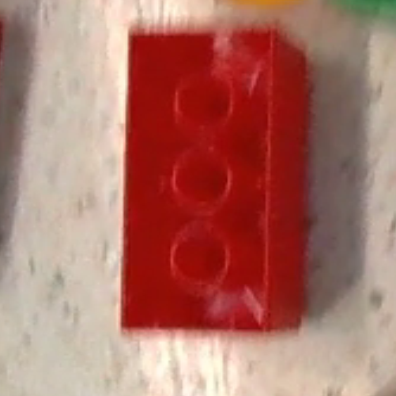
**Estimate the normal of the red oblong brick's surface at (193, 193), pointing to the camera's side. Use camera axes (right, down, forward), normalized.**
x=-0.39, y=-0.12, z=-0.91

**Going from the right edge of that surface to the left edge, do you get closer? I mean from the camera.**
No.

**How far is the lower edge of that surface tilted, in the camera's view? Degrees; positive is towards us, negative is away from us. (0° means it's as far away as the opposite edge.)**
8

